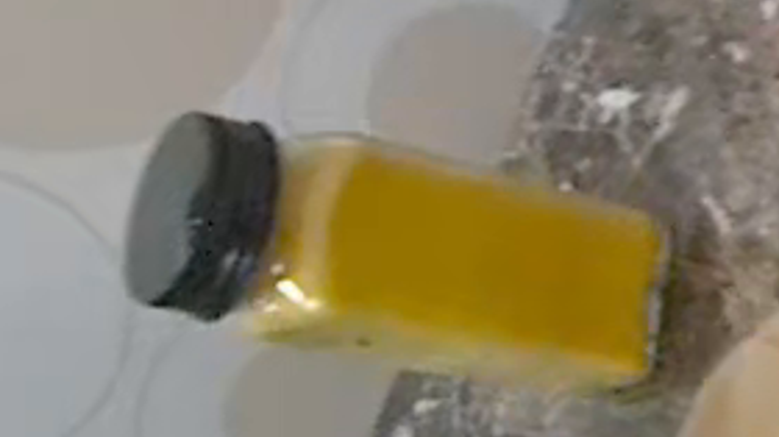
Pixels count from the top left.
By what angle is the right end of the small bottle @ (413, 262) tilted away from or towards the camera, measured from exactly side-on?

Away by 21 degrees

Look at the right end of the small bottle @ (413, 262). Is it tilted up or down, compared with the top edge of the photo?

Down

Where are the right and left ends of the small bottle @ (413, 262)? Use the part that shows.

(660, 323) and (134, 193)

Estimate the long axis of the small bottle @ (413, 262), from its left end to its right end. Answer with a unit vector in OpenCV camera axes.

[0.90, 0.25, 0.35]

